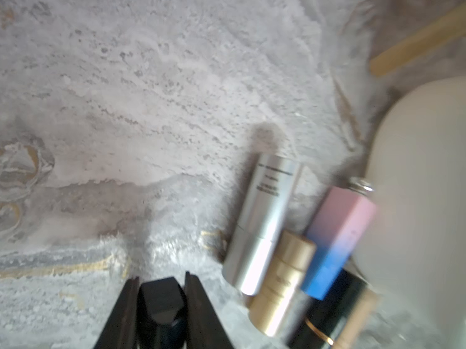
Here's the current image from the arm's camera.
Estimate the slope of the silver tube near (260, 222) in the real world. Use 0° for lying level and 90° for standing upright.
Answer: 3°
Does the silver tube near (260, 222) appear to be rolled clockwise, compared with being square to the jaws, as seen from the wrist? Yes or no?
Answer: yes
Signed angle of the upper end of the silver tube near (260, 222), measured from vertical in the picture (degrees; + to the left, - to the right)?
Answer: -18
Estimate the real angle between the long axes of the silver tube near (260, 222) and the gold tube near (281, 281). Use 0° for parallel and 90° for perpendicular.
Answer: 3°
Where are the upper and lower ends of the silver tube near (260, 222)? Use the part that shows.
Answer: (282, 157) and (238, 290)
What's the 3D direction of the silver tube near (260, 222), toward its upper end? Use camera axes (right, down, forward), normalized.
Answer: [0.30, -0.95, -0.03]
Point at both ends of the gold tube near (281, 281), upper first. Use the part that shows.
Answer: (300, 235) and (261, 331)
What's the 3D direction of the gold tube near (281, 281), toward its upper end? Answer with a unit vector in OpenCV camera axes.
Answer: [0.33, -0.94, -0.07]
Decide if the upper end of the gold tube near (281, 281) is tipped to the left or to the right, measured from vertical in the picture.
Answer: right
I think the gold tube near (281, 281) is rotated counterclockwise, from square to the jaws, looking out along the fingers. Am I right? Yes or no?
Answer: no
